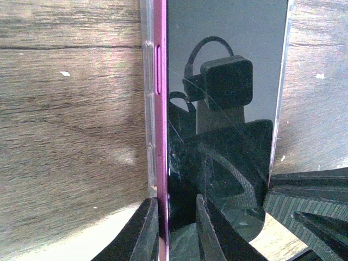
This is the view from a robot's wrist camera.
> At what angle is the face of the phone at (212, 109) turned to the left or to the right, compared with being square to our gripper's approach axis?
28° right
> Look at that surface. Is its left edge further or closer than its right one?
closer
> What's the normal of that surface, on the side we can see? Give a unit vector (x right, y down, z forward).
x=0.45, y=0.18, z=-0.87
